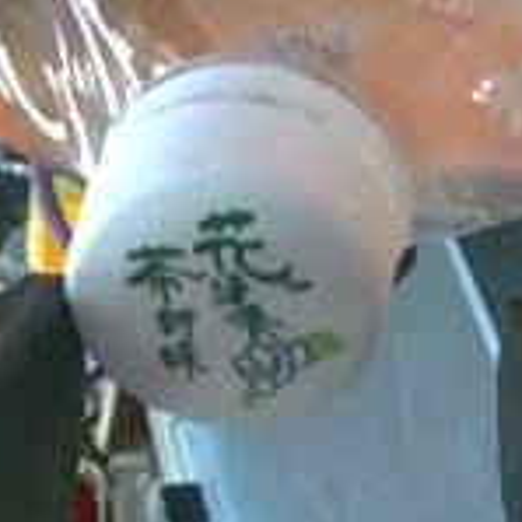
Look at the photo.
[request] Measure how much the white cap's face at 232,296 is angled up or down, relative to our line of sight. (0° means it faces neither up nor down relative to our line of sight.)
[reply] down by 31 deg
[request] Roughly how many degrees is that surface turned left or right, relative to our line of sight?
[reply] left by 11 deg
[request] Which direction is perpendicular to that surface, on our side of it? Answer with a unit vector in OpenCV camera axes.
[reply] (-0.15, 0.49, -0.86)
